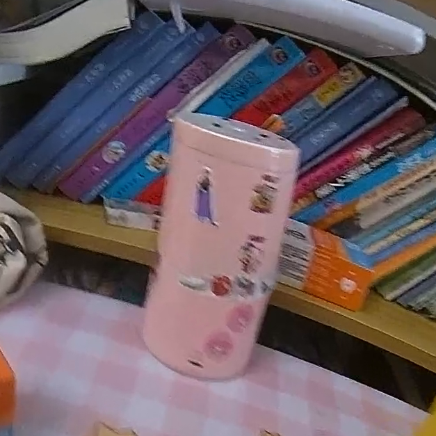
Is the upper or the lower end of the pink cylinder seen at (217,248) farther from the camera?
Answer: Lower
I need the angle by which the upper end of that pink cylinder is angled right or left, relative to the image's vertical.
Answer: 12° right
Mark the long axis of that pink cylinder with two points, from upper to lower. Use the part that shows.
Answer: (238,121) and (185,374)
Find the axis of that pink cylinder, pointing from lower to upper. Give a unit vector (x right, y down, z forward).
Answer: (0.22, -0.93, -0.29)
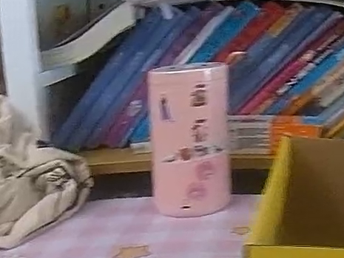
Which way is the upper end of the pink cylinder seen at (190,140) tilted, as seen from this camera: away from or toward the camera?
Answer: Toward
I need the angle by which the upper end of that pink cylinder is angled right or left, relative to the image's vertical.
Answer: 3° left
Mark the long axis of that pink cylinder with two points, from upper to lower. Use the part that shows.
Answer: (187,64) and (195,216)
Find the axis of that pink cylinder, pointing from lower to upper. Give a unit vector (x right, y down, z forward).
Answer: (-0.09, -0.98, -0.20)
